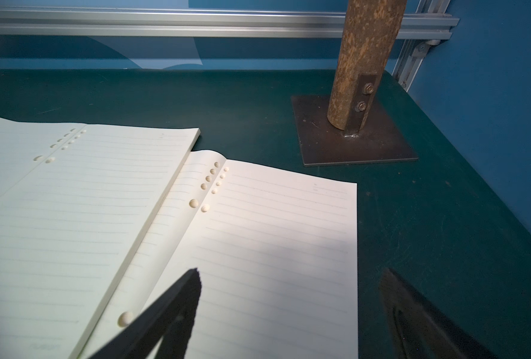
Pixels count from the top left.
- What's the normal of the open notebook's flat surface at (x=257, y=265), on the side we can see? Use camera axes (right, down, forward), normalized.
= x=-0.02, y=-0.65, z=-0.76
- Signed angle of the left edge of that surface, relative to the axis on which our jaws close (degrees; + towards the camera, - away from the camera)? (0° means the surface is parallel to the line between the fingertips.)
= 3
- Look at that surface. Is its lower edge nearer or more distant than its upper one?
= nearer
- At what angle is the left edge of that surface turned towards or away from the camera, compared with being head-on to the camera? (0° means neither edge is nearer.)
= 3° away from the camera
